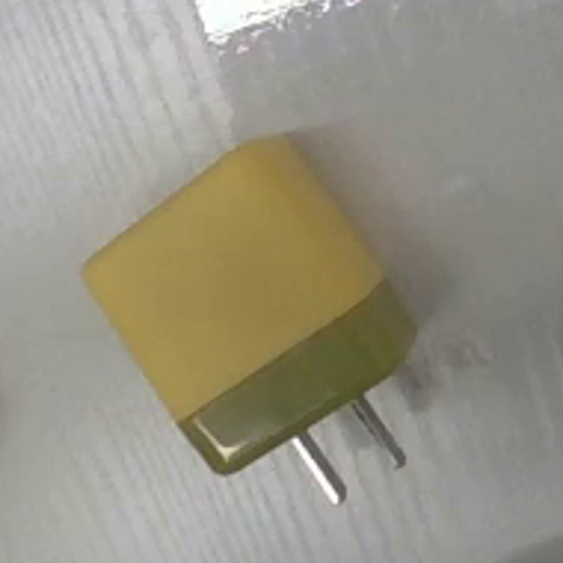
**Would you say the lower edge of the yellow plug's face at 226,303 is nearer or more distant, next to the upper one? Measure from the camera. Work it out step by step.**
Normal (right, down, forward): (-0.25, 0.13, -0.96)
Result: more distant

